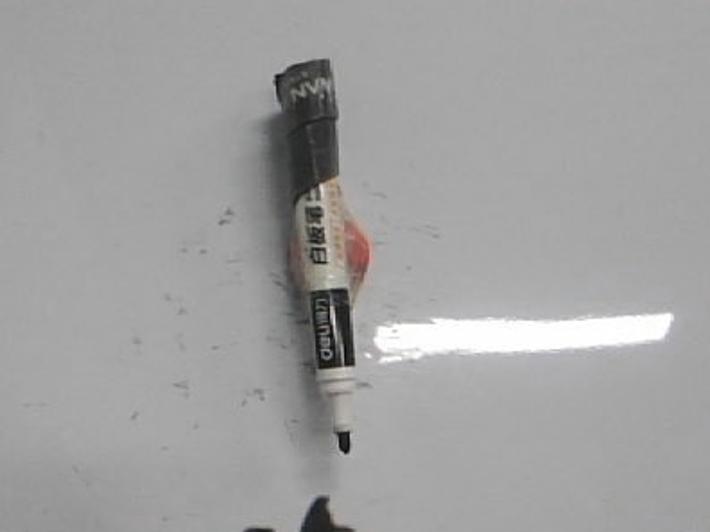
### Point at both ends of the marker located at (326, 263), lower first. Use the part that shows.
(345, 452) and (305, 61)

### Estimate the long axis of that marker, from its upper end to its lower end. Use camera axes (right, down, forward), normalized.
(0.11, 0.99, -0.12)

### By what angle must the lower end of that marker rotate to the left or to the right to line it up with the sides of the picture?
Turn it 6° to the left.

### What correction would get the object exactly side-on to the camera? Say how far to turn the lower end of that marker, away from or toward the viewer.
Turn it 8° away from the viewer.

